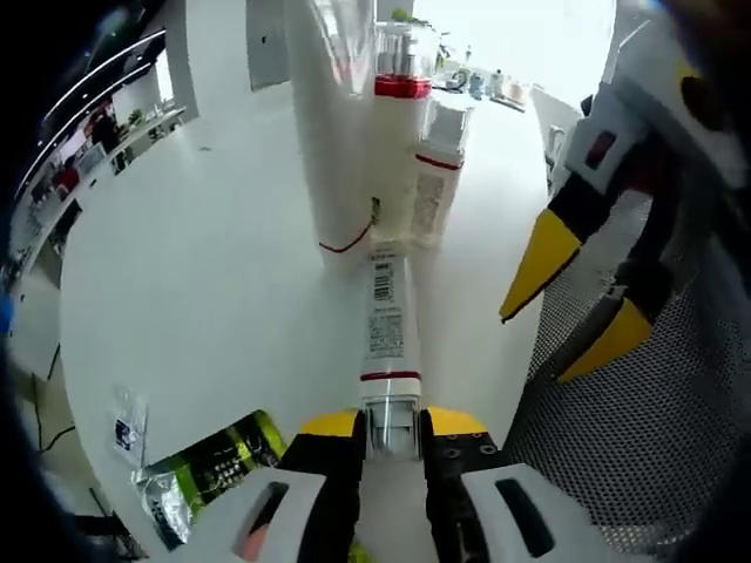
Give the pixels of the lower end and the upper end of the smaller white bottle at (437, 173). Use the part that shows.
(424, 247) and (448, 101)
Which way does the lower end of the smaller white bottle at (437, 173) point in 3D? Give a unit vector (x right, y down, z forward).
(0.00, 0.64, 0.77)
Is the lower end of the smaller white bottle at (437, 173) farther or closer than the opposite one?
farther
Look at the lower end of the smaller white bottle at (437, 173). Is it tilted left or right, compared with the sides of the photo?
left
